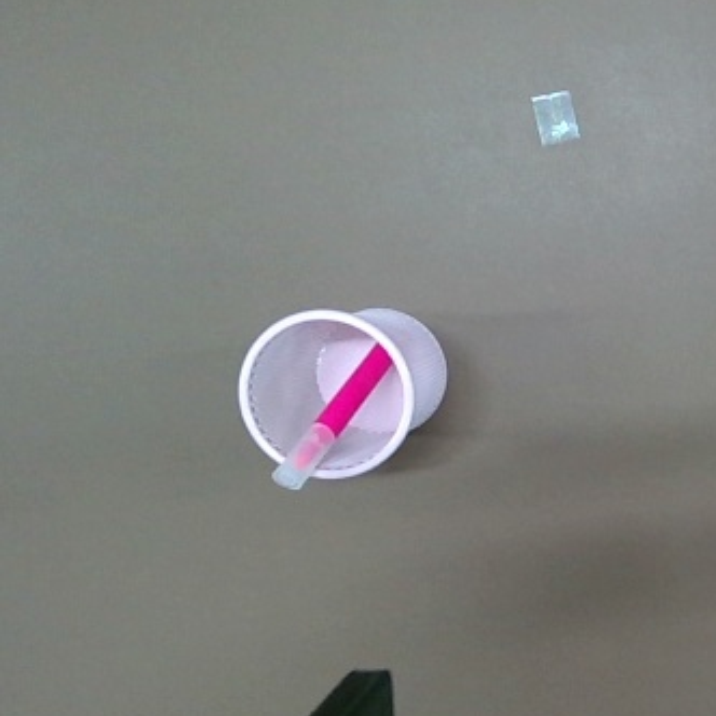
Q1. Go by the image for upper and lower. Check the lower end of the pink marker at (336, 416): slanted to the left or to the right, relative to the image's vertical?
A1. Left

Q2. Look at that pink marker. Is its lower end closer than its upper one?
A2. Yep

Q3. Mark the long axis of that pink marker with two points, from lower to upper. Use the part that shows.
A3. (282, 486) and (388, 349)

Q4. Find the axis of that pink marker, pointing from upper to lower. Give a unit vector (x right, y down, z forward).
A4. (-0.55, 0.73, -0.42)

